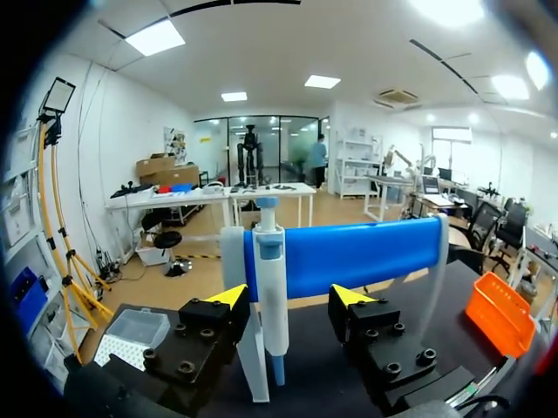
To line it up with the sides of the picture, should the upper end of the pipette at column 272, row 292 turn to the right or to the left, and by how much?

turn it right by 4°

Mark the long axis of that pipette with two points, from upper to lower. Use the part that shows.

column 267, row 197 and column 280, row 385

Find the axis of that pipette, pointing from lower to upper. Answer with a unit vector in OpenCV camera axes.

x=-0.03, y=-1.00, z=-0.03

